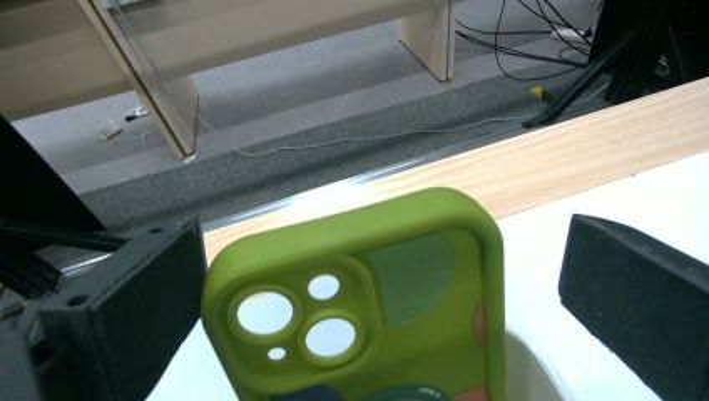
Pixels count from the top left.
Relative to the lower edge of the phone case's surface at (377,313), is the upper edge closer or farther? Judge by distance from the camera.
Closer
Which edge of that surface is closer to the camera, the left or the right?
The left edge
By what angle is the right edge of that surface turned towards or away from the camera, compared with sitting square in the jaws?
7 degrees away from the camera
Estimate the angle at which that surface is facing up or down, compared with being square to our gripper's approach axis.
6 degrees down
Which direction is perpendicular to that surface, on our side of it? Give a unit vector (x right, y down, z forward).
(0.13, 0.39, -0.91)
